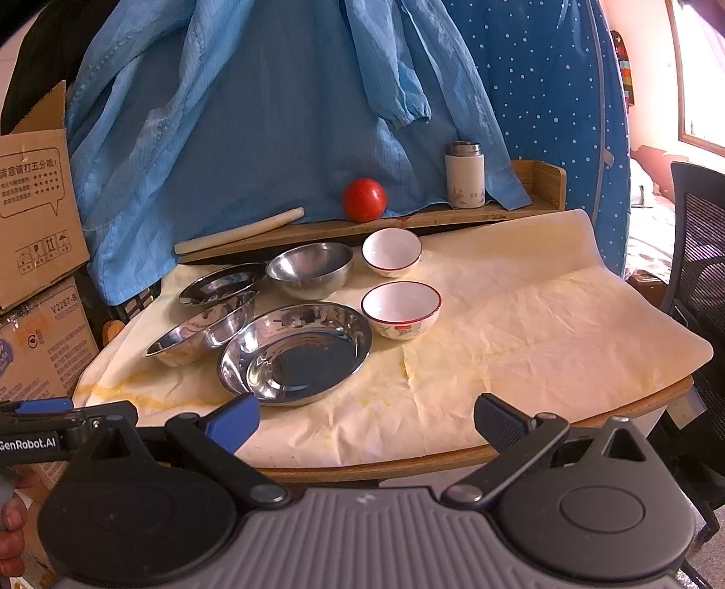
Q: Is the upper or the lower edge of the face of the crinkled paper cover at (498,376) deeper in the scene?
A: upper
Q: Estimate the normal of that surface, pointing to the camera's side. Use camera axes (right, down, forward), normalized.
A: x=-0.12, y=-0.87, z=-0.47
